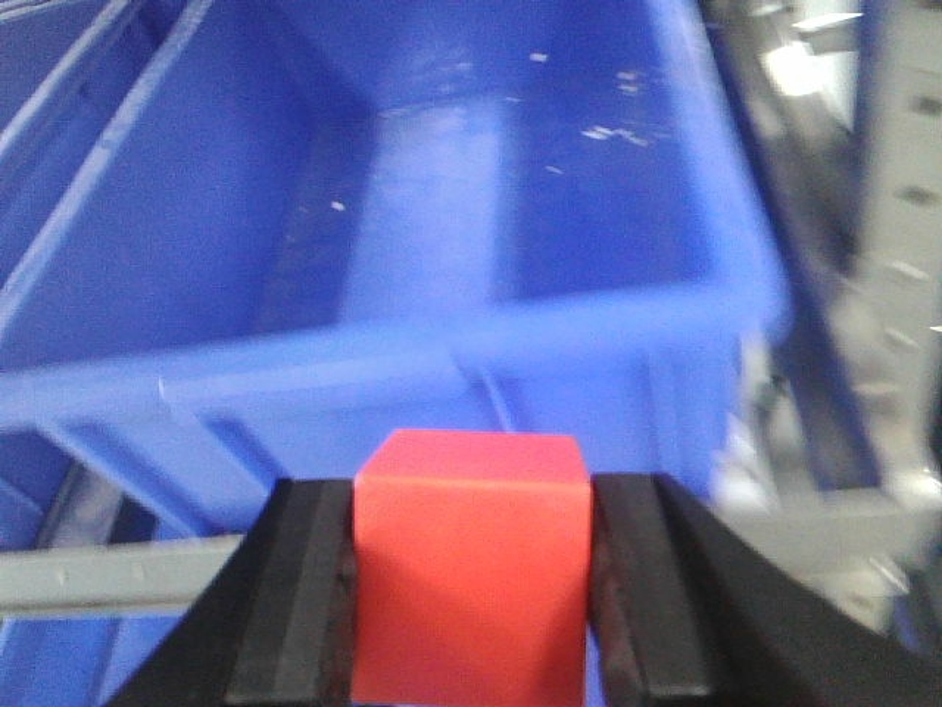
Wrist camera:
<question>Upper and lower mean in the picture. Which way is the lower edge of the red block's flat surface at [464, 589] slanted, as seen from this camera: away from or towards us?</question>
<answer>away from us</answer>
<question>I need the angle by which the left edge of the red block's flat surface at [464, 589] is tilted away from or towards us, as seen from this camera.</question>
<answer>2° away from us</answer>
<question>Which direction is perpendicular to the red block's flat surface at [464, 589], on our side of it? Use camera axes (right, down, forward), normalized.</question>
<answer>(-0.02, 0.23, -0.97)</answer>
